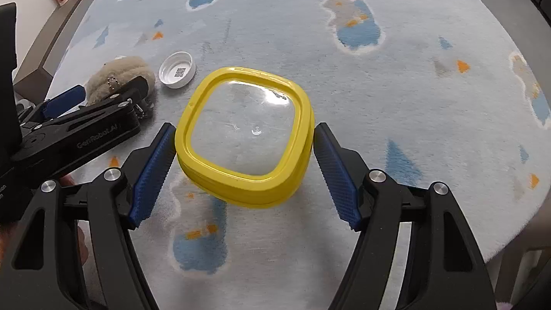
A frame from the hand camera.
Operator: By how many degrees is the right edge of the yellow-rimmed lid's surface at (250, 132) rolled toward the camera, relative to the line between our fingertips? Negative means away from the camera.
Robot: 7
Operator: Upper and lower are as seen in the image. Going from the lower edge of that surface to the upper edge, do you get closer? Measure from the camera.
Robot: No
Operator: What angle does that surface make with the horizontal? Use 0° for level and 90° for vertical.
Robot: 11 degrees
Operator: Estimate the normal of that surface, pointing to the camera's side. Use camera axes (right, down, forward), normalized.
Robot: x=0.00, y=-0.28, z=-0.96
